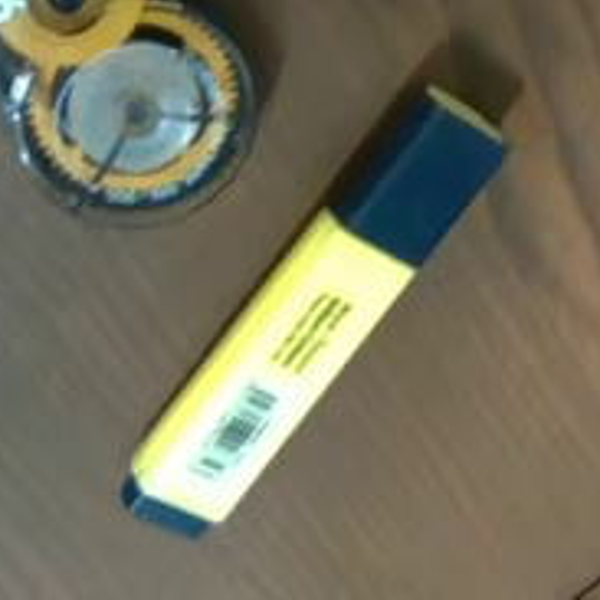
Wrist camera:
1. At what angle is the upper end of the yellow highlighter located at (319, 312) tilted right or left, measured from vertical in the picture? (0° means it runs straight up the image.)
39° right.
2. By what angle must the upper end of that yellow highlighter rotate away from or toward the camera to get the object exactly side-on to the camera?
Turn it 21° away from the camera.
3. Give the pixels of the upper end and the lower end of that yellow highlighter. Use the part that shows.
(476, 114) and (148, 527)
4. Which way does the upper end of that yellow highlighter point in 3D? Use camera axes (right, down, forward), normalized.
x=0.59, y=-0.73, z=-0.34
